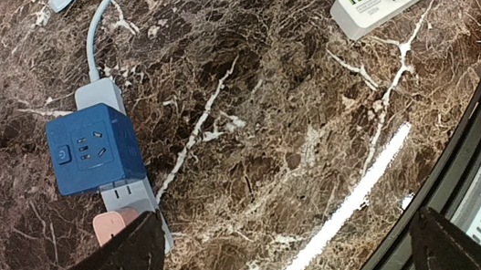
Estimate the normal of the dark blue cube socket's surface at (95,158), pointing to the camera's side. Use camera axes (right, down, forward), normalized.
[0.01, -0.13, -0.99]
